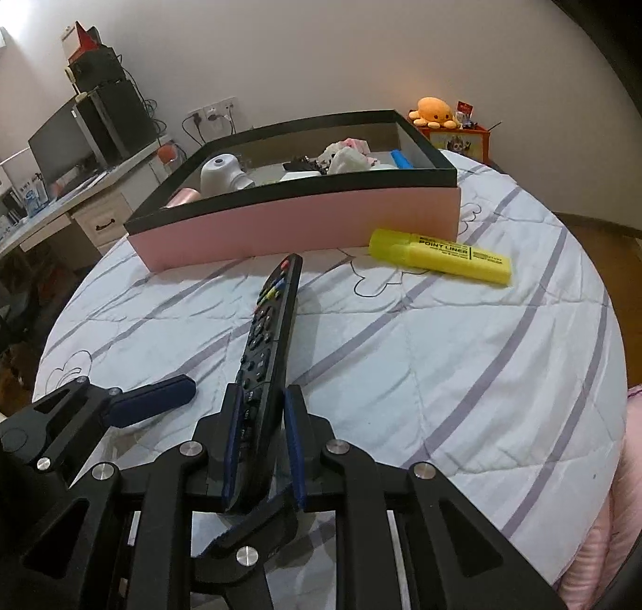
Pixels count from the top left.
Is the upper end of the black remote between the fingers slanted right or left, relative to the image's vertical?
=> Right.
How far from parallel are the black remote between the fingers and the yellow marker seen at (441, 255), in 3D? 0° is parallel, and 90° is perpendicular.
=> 65°.
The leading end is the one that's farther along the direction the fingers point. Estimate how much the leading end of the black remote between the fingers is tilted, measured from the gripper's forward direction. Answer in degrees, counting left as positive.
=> -9
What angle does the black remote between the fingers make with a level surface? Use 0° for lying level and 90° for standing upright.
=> 3°.
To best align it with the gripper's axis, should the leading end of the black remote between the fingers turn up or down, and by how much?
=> Turn it down by 33°.
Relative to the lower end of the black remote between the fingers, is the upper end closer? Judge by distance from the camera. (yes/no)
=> No.
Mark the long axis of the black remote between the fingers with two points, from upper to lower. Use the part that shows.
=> (282, 252) and (245, 512)
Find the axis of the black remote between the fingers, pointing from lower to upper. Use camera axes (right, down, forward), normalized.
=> [-0.01, -0.69, 0.72]
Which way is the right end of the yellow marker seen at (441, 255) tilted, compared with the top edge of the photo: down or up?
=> Down.
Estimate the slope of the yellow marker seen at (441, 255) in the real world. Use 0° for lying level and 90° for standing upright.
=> 1°.
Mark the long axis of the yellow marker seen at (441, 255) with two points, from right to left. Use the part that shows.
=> (511, 273) and (369, 241)
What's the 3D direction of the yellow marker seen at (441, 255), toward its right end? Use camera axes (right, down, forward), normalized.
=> [0.90, 0.22, -0.37]
